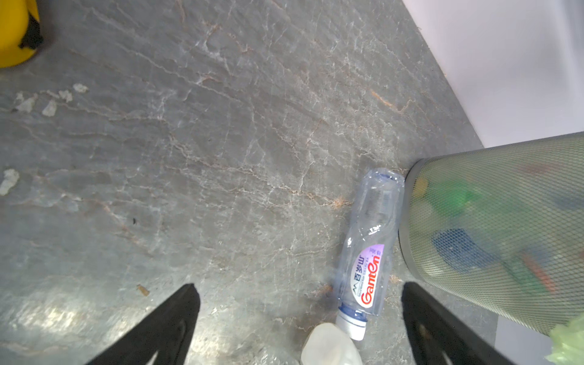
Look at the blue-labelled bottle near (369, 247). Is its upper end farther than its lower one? Yes
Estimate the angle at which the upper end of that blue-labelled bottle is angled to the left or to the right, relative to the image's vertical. 13 degrees right
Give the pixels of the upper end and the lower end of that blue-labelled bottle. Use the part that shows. (387, 169) and (348, 336)
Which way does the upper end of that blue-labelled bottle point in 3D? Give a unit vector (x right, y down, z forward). (0.35, -0.89, 0.28)
